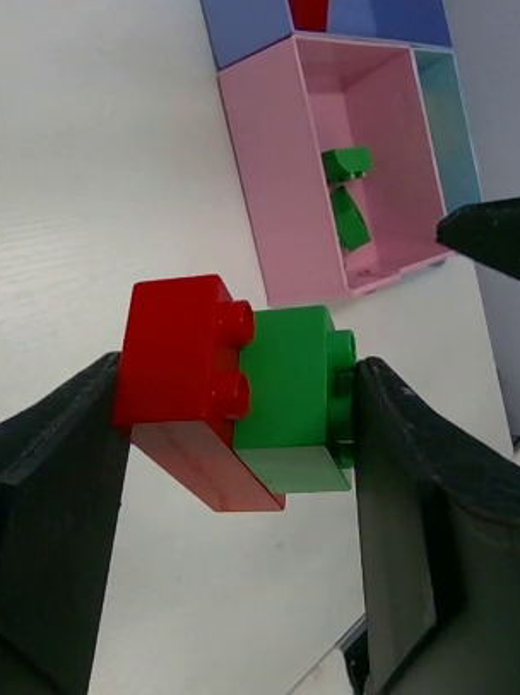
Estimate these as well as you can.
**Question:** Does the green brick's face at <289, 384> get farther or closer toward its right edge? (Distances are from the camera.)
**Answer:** closer

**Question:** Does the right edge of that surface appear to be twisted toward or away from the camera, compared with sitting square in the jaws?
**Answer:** toward

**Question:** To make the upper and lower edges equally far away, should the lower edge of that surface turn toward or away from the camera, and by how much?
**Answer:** turn it 22 degrees away from the camera

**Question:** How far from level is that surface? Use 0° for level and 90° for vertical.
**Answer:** 60 degrees

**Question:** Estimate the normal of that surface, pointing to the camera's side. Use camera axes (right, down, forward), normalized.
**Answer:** x=-0.20, y=-0.41, z=-0.89

